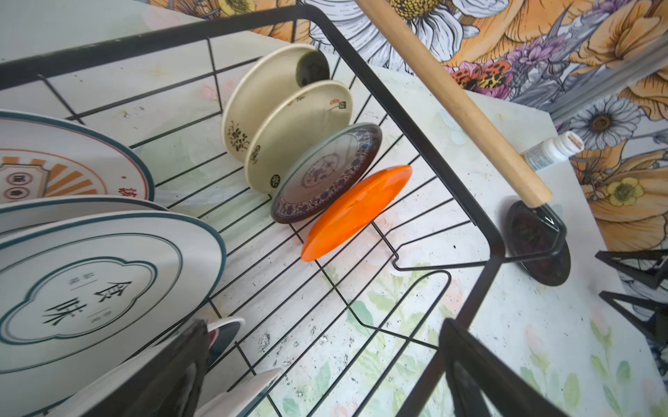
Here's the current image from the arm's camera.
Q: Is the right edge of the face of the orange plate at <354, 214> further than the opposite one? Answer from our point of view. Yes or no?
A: Yes.
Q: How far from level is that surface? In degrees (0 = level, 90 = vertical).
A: 76 deg.
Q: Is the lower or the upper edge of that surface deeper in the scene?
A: The lower edge.
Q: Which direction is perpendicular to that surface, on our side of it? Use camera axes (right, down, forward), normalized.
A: (0.58, 0.74, -0.34)
